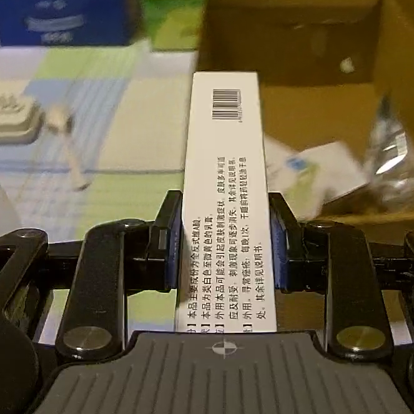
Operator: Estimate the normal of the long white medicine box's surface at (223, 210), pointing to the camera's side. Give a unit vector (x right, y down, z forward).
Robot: [-0.05, -0.57, -0.82]
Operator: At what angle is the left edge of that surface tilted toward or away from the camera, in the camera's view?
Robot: 2° away from the camera
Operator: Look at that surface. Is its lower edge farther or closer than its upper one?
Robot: closer
